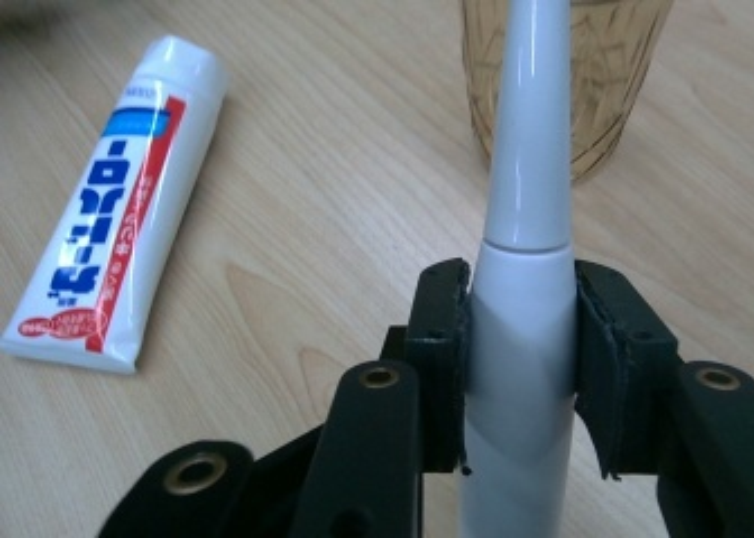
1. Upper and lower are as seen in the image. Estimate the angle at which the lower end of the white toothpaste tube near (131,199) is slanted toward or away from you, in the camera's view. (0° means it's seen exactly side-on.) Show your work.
Ends: lower (64,365); upper (194,44)
Axis, upper to lower (right, down, forward): [-0.24, 0.95, -0.21]
Result: toward by 13°
